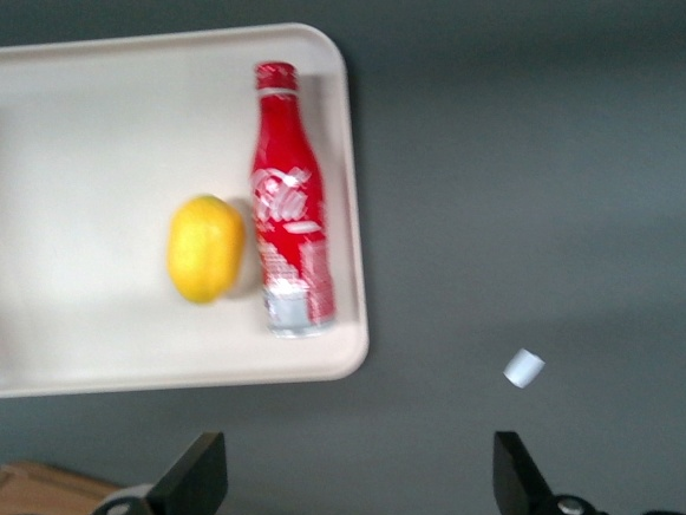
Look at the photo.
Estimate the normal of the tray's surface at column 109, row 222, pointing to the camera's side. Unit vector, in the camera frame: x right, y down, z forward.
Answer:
(-0.10, 0.14, -0.99)
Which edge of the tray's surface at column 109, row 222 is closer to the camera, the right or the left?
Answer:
Right.
